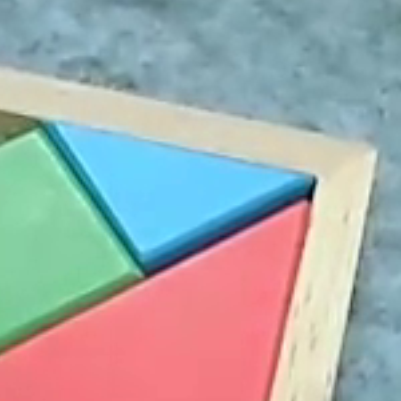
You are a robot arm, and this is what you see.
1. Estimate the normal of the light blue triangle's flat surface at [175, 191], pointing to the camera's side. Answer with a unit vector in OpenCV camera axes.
x=0.07, y=-0.60, z=-0.80
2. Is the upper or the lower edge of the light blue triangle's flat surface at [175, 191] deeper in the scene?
The upper edge.
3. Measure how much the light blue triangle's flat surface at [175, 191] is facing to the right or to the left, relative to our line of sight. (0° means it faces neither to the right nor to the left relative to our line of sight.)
To the right by 3 degrees.
